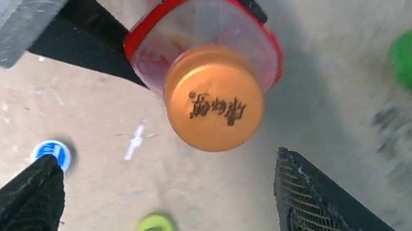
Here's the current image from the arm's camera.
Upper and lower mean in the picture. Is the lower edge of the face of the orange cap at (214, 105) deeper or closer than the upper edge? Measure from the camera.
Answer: deeper
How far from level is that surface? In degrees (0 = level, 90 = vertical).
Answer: 31 degrees
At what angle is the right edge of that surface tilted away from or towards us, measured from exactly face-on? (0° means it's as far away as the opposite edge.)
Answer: away from us by 7 degrees
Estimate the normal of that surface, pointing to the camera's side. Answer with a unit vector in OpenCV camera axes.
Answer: (0.09, 0.36, -0.93)
